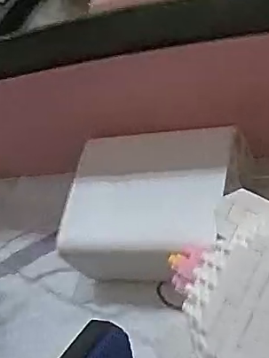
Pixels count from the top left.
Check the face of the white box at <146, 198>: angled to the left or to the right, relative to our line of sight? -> Left.
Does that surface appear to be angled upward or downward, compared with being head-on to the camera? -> Up.
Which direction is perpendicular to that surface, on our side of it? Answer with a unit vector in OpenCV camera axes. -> (-0.44, -0.54, -0.72)
